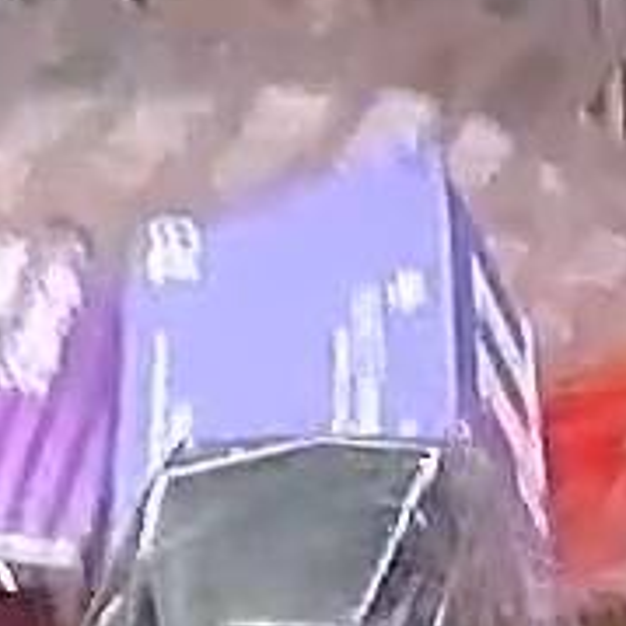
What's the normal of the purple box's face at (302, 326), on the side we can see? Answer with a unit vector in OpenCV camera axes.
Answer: (-0.31, -0.69, -0.66)
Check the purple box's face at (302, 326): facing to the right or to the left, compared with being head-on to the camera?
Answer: to the left
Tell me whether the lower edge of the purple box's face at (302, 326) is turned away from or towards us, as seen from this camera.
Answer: towards us
